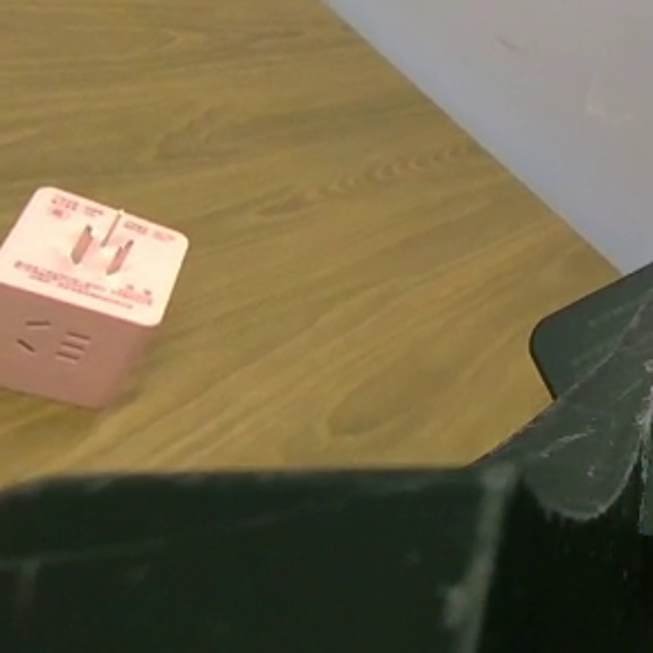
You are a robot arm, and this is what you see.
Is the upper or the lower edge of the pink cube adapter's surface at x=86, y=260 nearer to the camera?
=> Lower
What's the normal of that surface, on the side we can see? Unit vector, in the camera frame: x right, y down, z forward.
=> x=0.41, y=-0.61, z=-0.67
